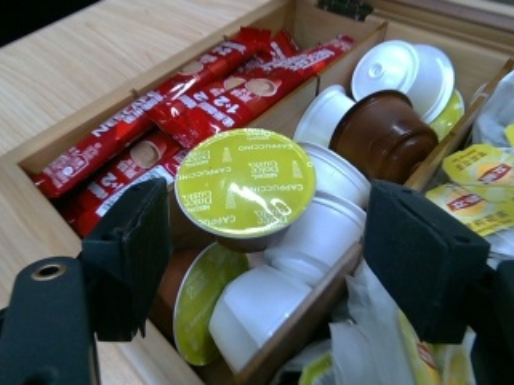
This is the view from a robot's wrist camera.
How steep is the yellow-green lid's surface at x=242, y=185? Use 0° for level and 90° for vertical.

2°

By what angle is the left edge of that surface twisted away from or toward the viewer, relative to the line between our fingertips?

5° away from the viewer

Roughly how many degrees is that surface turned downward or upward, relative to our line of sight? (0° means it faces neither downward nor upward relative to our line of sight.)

37° upward

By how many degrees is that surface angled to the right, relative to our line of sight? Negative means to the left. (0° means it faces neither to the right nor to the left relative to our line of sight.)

-5

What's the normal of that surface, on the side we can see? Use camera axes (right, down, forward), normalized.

[-0.03, -0.59, -0.81]

